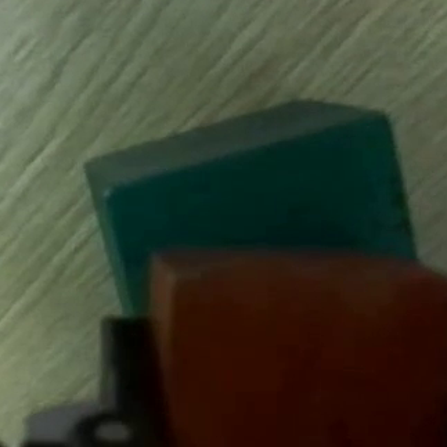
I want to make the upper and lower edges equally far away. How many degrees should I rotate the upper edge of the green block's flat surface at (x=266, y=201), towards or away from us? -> turn it away from us by 6 deg
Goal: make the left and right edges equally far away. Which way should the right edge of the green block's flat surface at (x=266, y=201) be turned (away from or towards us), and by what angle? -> turn it towards us by 13 deg
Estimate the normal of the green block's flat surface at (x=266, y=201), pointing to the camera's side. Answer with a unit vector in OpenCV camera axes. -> (0.19, 0.12, -0.97)
